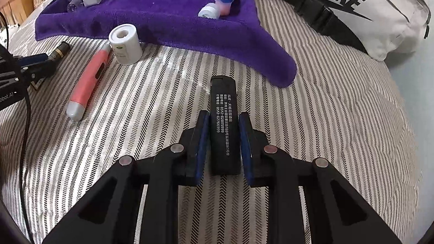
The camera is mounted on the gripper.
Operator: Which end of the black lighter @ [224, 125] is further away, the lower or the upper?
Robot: Upper
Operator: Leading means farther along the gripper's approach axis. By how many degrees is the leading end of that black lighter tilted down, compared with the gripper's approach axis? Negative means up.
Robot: -37
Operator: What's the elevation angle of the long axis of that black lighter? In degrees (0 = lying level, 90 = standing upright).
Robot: 3 deg
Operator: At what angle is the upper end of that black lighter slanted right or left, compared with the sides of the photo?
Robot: 2 deg left
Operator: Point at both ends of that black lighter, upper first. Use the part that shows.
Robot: [223, 75] and [226, 175]
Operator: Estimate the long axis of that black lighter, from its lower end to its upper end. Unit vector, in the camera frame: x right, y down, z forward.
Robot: [0.00, -0.93, 0.36]
